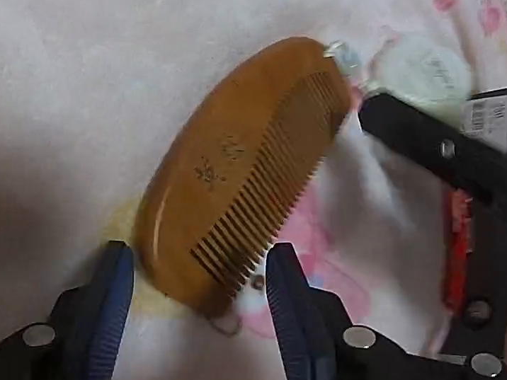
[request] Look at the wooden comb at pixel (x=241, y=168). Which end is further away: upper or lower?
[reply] upper
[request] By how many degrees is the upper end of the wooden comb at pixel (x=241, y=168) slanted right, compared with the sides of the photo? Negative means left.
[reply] 32
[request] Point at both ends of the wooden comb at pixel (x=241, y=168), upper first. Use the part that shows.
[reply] (x=316, y=41) and (x=162, y=292)
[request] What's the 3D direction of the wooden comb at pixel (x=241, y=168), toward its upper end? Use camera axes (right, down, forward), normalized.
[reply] (0.44, -0.76, 0.47)
